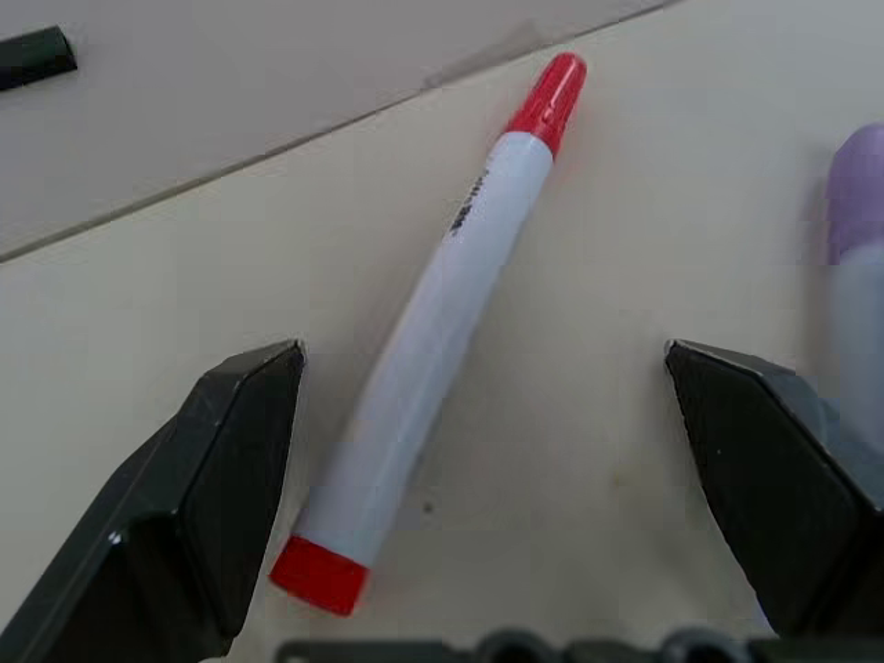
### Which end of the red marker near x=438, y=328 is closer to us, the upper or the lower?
the lower end

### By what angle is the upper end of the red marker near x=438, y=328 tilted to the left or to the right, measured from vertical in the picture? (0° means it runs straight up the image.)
26 deg to the right

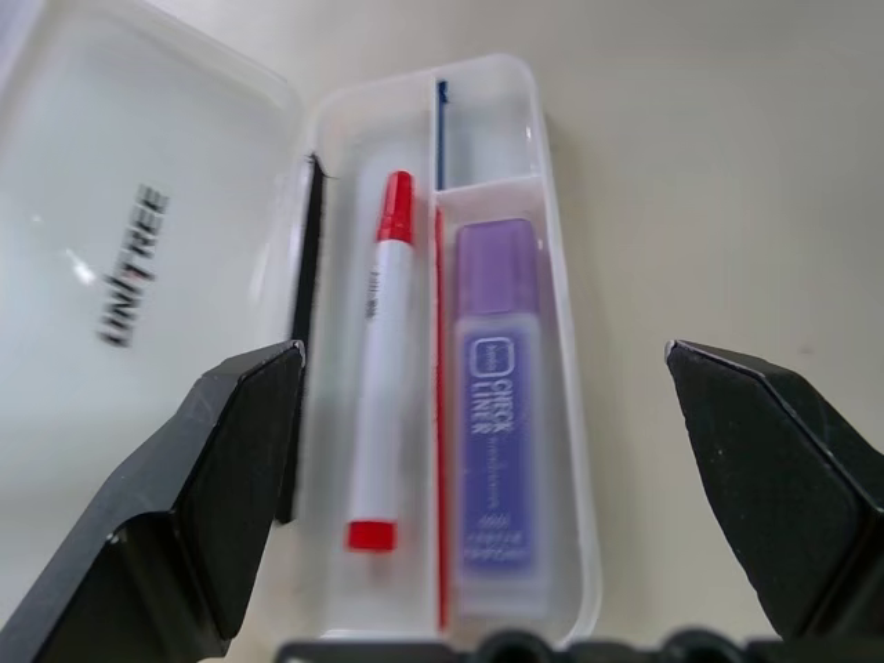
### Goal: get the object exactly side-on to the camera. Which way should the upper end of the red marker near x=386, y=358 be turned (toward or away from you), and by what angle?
turn it 22 deg toward me

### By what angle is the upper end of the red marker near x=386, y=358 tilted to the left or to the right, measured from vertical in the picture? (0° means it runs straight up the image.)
4 deg to the right

